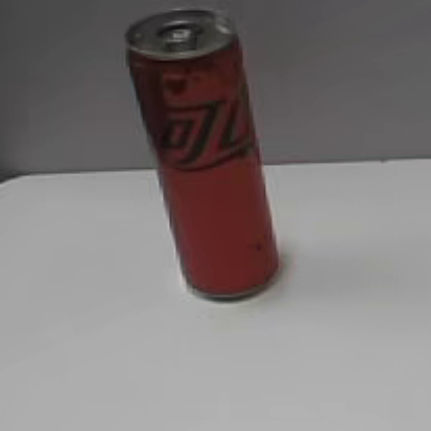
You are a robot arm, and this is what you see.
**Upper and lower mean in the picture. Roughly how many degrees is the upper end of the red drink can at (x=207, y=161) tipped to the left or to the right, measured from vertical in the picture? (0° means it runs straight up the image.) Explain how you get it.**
Ends: upper (x=173, y=11); lower (x=238, y=298)
Result: 13° left

